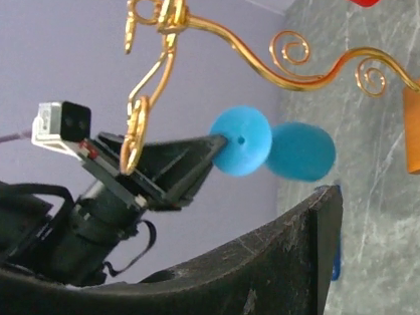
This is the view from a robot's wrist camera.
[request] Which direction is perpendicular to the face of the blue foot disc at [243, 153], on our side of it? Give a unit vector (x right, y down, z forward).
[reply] [-0.60, -0.10, -0.79]
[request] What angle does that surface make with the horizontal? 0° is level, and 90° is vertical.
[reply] 38 degrees.
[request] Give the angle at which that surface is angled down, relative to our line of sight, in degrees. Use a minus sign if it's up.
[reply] -7
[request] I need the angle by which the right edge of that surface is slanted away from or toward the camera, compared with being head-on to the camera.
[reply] 34 degrees toward the camera.
